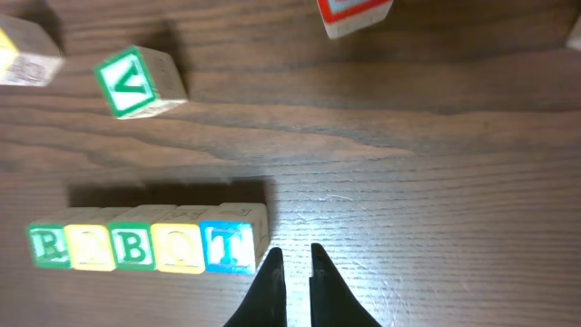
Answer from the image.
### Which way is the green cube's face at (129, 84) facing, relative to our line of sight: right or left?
Left.

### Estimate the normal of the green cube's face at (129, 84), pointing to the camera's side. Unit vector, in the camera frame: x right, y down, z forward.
[-0.17, 0.20, -0.96]

